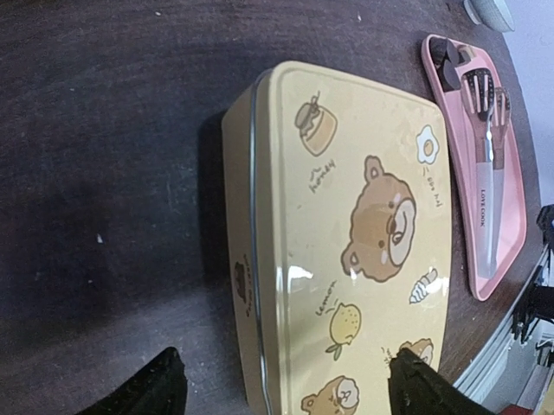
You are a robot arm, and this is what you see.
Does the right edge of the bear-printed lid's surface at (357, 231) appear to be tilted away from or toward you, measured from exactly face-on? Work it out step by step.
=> Normal (right, down, forward): [0.44, 0.03, -0.90]
Result: Away
